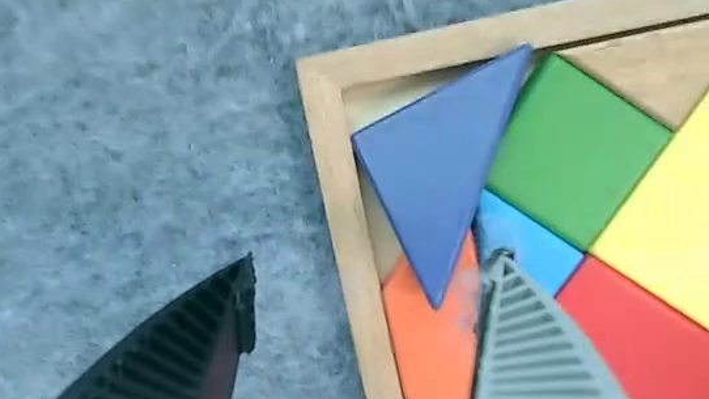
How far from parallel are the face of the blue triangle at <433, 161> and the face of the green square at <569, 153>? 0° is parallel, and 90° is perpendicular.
8 degrees

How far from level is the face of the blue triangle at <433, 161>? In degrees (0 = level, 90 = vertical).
8 degrees

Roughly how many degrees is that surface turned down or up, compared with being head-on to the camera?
4 degrees up

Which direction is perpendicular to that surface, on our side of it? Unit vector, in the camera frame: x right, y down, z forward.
[0.00, 0.00, -1.00]

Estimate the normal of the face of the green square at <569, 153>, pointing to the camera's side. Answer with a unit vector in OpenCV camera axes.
[0.03, 0.13, -0.99]

